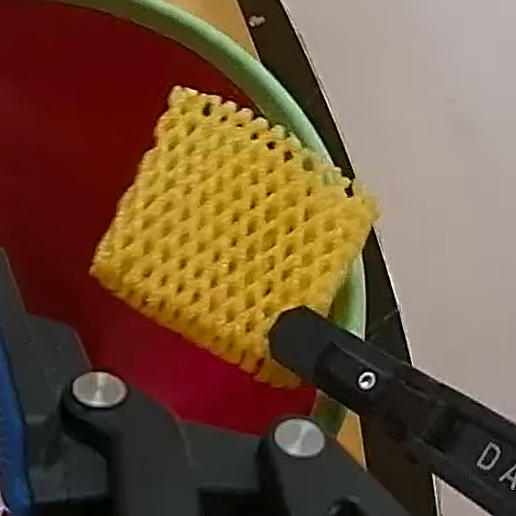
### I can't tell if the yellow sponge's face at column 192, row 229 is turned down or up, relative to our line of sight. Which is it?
Up

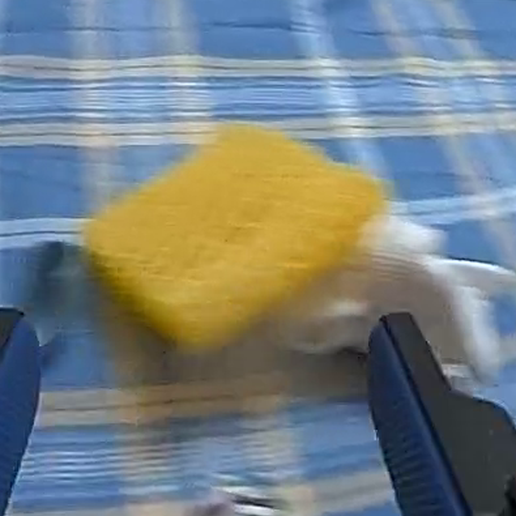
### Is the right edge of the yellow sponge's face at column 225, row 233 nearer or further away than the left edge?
Nearer

